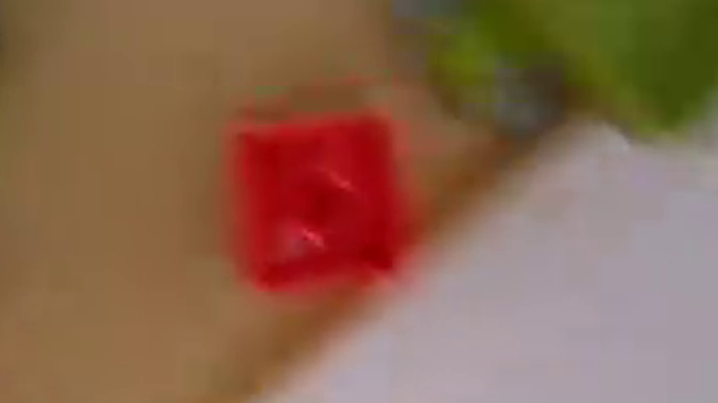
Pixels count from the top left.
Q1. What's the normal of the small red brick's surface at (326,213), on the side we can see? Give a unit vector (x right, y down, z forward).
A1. x=0.19, y=0.02, z=-0.98

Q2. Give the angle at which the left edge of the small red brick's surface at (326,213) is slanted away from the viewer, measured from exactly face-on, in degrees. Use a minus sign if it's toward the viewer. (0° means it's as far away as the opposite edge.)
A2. -9

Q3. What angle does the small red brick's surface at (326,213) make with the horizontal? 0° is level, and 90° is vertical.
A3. 4 degrees

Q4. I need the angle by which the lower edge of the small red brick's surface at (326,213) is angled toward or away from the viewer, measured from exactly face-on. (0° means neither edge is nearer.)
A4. Away by 2 degrees

